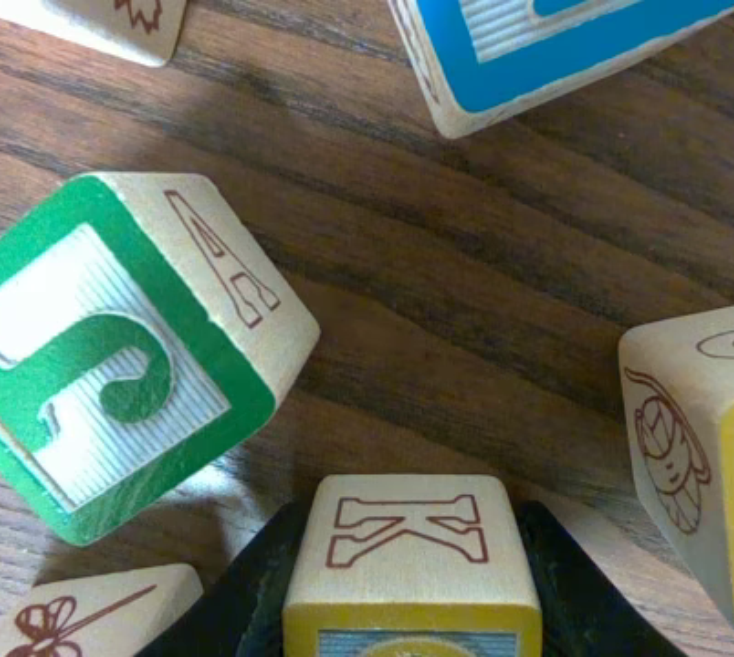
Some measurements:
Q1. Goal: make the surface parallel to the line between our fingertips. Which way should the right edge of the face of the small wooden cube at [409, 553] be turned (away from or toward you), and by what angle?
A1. Turn it toward me by 2°

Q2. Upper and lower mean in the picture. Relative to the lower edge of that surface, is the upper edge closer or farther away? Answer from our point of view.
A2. Farther away

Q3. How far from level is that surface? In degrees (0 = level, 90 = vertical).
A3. 89°

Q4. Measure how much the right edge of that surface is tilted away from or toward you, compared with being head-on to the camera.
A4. Away by 6°

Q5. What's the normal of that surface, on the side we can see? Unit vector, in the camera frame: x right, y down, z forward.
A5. [0.04, -0.97, -0.25]

